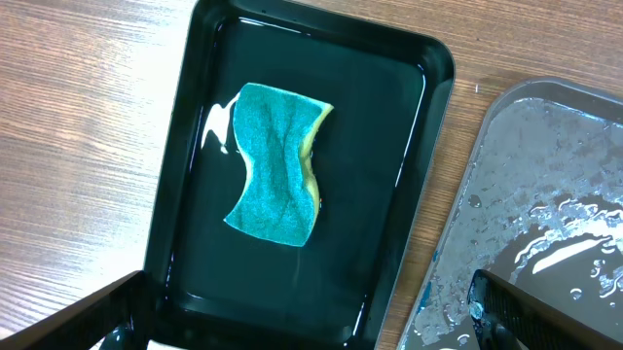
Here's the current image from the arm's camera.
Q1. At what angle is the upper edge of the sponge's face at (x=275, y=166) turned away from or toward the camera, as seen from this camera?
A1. 6° toward the camera.

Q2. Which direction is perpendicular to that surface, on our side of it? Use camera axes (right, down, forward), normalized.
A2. (-0.04, 0.13, -0.99)

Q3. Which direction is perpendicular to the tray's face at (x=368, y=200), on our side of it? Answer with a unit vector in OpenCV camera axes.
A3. (-0.01, 0.12, -0.99)

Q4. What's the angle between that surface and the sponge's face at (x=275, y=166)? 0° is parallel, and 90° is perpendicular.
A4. 2°.

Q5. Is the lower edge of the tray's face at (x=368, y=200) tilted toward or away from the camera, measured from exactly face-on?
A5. Away from the camera.

